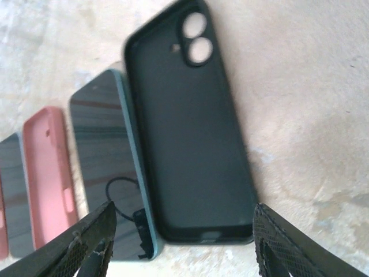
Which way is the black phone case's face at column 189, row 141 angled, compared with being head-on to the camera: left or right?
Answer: left
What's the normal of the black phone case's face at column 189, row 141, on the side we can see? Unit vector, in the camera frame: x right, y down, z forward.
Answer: [-0.54, 0.00, -0.84]
